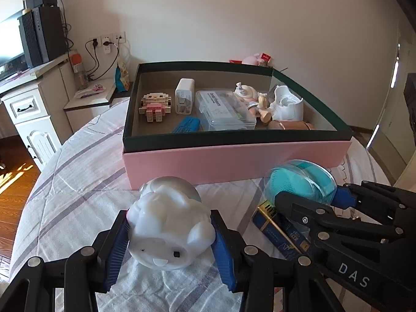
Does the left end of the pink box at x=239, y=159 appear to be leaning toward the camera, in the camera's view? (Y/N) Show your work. Ends: left x=123, y=171; right x=351, y=147
Axis, right to left (right, down, forward): (-0.97, 0.10, -0.23)
Result: Y
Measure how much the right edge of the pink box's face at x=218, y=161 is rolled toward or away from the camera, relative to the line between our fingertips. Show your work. Normal (right, down, forward): (0.23, 0.65, -0.73)
Line between the fingertips: (0.97, 0.01, 0.23)
Result: away from the camera by 4 degrees
